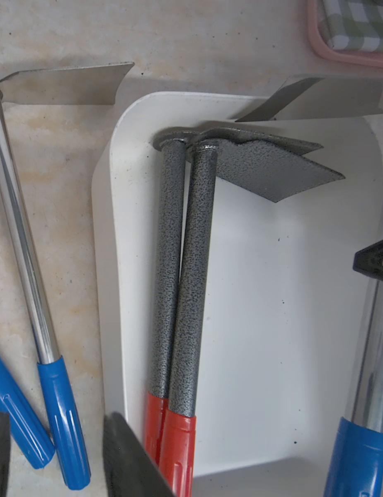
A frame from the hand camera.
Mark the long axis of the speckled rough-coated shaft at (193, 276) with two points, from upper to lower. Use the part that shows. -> (206, 140) and (180, 414)
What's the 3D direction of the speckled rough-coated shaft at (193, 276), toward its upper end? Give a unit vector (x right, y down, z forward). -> (0.09, -0.98, 0.19)
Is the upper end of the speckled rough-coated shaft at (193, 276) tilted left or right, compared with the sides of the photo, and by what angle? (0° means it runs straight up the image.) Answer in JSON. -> {"direction": "right", "degrees": 5}
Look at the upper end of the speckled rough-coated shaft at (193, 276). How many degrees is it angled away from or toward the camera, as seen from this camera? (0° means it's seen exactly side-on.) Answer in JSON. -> {"direction": "away", "degrees": 7}
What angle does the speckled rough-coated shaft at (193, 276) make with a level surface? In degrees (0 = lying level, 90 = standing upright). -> 2°
